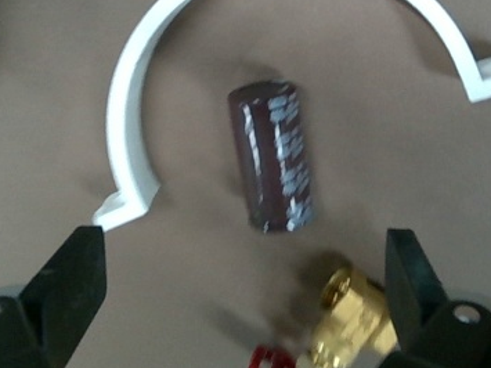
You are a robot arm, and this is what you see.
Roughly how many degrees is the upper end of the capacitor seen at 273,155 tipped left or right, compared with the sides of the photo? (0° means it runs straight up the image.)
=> Left by 10 degrees
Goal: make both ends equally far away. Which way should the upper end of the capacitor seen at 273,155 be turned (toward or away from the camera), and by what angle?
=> Turn it away from the camera by 21 degrees
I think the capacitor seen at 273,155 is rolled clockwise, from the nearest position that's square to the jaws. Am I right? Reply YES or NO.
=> NO
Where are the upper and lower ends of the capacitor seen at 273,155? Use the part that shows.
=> 259,81 and 287,232
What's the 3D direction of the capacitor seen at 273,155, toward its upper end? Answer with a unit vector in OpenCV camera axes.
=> (-0.19, -0.90, -0.39)
